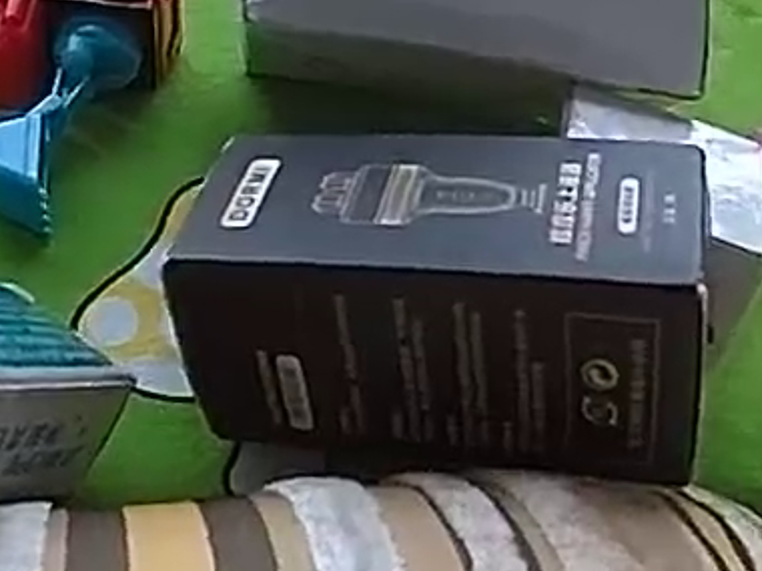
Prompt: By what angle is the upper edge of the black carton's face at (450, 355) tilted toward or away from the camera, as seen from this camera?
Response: toward by 38 degrees

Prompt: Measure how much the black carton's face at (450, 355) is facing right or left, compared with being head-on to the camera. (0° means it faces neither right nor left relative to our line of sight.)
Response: left by 13 degrees

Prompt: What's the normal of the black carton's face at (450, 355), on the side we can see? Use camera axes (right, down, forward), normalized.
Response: [-0.21, 0.57, -0.79]

